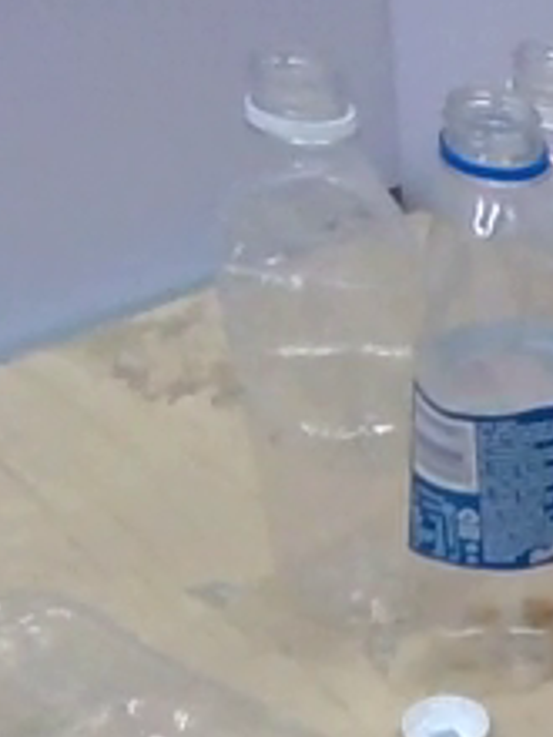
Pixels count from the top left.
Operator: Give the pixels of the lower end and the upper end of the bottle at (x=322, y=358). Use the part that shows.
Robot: (x=338, y=631) and (x=302, y=53)
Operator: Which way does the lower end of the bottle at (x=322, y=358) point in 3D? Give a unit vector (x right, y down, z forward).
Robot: x=0.00, y=0.91, z=0.41
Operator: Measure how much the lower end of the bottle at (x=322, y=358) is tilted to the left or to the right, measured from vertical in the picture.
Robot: 4 degrees to the right
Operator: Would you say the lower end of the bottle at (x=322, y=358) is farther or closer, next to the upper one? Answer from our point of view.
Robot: farther
